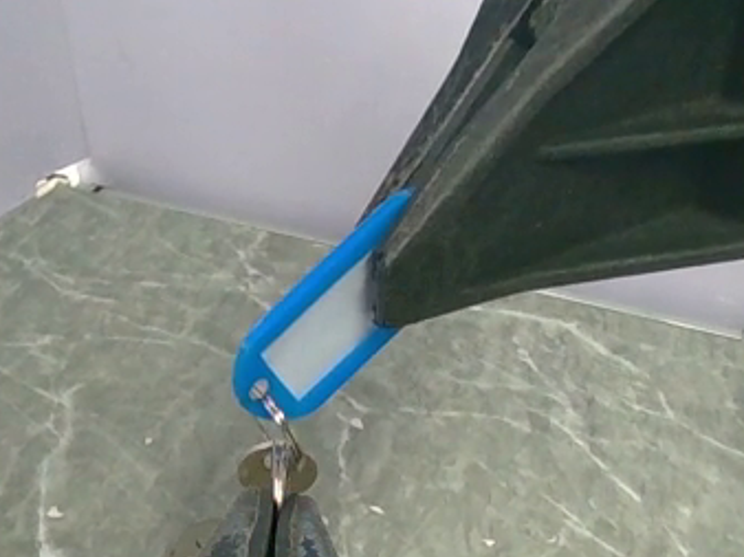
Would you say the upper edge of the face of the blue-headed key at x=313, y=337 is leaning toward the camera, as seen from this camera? Yes
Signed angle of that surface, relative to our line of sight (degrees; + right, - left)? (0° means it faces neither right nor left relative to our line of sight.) 27
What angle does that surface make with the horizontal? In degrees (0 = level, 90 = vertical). 77°
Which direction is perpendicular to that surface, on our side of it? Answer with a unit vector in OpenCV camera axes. [0.49, 0.28, -0.83]
